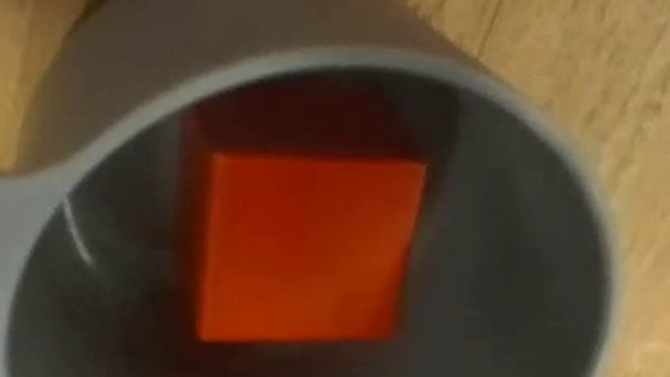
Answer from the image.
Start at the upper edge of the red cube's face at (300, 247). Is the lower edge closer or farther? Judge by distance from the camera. Farther
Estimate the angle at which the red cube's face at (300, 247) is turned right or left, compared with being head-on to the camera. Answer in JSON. {"direction": "right", "degrees": 11}
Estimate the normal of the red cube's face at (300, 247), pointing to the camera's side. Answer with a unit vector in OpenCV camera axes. (0.19, 0.43, -0.88)
